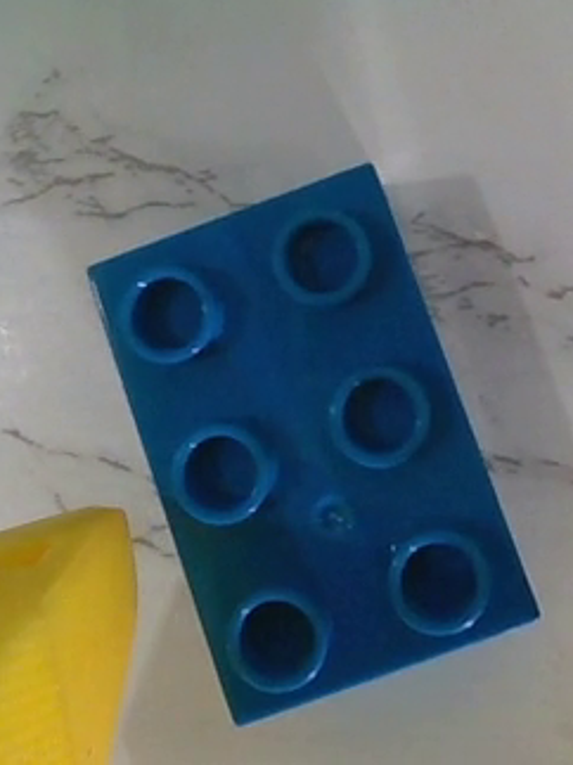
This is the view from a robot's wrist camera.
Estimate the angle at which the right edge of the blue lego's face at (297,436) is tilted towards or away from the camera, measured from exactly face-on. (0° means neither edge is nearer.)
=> towards the camera by 11°
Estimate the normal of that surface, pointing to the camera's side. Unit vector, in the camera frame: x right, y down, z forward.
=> [-0.21, 0.05, -0.98]
